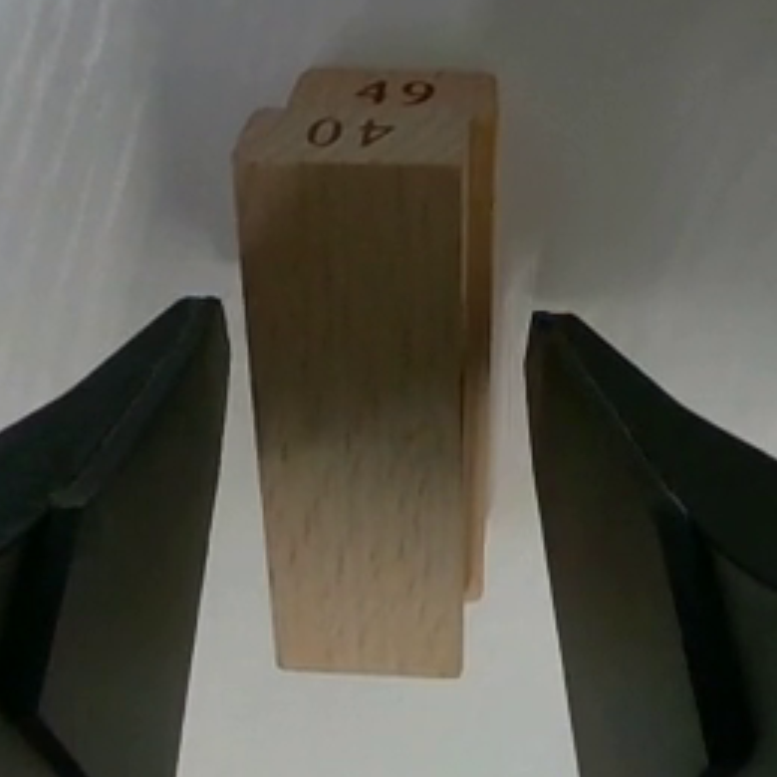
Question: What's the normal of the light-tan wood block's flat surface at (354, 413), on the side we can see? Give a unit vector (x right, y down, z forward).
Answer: [-0.11, 0.58, -0.80]

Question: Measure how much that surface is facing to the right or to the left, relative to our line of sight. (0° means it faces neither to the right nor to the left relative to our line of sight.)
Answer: left by 10 degrees

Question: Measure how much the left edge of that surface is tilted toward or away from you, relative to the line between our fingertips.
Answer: away by 7 degrees

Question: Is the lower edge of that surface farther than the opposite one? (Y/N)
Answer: Y

